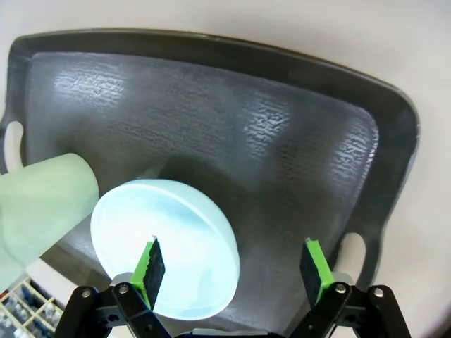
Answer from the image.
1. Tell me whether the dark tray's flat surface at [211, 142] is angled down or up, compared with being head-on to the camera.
down
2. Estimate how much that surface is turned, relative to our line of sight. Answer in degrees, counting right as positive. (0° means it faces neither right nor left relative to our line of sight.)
-19
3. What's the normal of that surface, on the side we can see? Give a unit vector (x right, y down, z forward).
x=-0.27, y=0.30, z=-0.92
